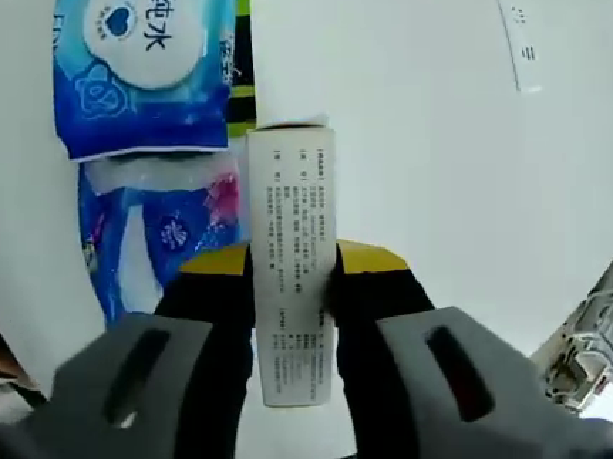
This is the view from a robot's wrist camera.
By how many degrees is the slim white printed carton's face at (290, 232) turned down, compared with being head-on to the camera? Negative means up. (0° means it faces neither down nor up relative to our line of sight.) 15
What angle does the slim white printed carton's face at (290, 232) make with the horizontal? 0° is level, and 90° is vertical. 7 degrees.
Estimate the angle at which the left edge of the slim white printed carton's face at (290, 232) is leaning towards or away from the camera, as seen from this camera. 5 degrees towards.
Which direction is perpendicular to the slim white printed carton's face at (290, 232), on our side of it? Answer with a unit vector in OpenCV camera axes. x=0.13, y=0.25, z=-0.96
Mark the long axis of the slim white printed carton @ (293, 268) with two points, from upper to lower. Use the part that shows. (287, 124) and (299, 407)
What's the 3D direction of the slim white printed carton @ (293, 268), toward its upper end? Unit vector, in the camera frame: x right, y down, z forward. x=-0.03, y=-0.97, z=-0.25
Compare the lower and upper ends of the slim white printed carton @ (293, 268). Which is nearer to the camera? Upper.
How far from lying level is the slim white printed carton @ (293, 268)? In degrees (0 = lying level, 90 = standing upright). 5 degrees.
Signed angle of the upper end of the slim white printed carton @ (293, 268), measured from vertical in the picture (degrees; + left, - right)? 2
